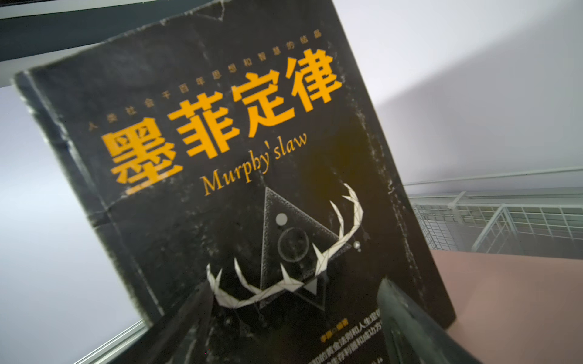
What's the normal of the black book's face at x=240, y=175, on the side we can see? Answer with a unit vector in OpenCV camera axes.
x=0.20, y=-0.01, z=-0.98
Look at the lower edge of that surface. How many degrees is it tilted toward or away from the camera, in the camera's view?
2° toward
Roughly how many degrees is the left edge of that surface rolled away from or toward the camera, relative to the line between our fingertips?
12° toward
